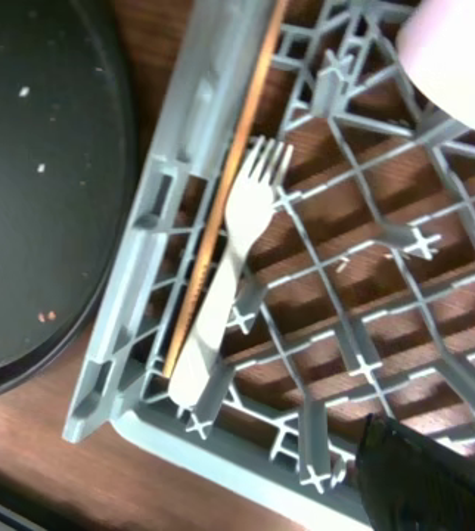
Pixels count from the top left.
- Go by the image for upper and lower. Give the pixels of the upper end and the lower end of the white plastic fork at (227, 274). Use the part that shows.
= (272, 139) and (182, 406)
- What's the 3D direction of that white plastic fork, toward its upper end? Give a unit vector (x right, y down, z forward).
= x=0.31, y=-0.94, z=-0.13
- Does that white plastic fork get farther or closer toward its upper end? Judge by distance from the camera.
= Closer.
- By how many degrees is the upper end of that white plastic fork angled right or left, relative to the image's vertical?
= 19 deg right.
